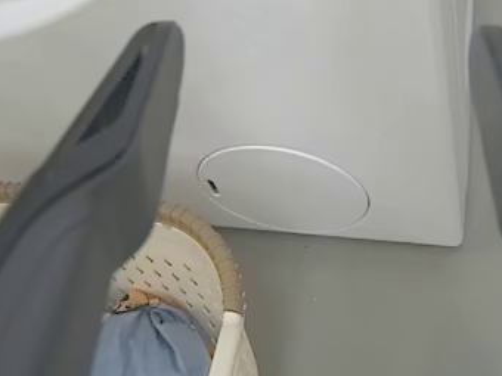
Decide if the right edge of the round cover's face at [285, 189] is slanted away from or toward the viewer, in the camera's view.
toward the viewer
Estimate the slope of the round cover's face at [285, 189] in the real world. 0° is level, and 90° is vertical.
90 degrees
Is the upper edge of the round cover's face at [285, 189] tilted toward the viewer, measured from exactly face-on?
yes
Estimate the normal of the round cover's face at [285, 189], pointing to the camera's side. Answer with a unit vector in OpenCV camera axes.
(-0.22, 0.86, -0.46)
